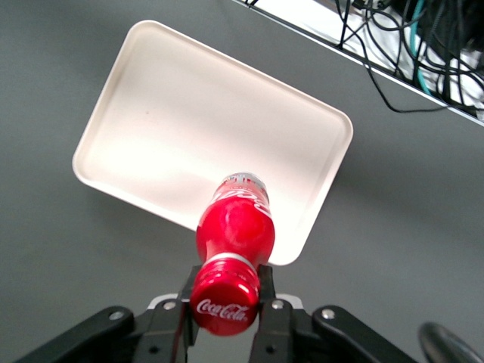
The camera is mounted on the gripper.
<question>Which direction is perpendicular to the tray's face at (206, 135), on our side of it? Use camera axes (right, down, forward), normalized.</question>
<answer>x=0.09, y=0.03, z=-1.00</answer>
